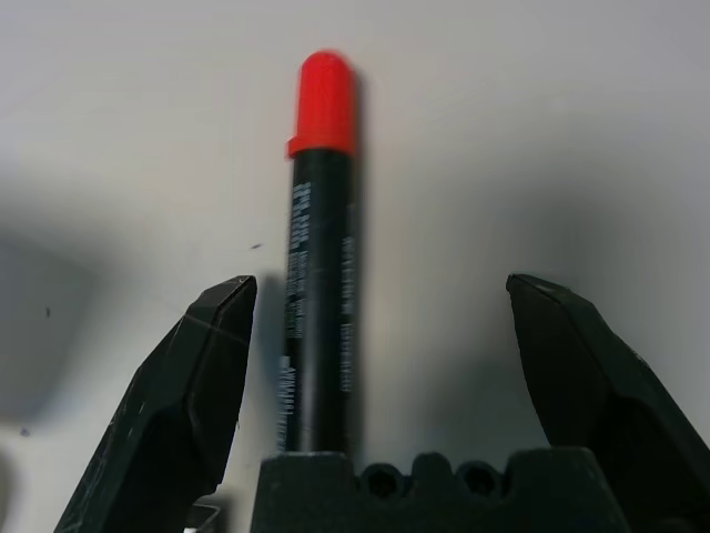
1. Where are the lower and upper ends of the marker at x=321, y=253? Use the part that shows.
x=312, y=450 and x=330, y=51
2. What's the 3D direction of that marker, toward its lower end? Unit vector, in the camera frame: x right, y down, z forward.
[-0.03, 0.98, -0.20]
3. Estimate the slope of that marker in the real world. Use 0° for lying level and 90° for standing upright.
2 degrees
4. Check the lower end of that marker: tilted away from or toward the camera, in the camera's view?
toward
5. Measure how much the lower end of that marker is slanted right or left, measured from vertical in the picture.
left by 3 degrees
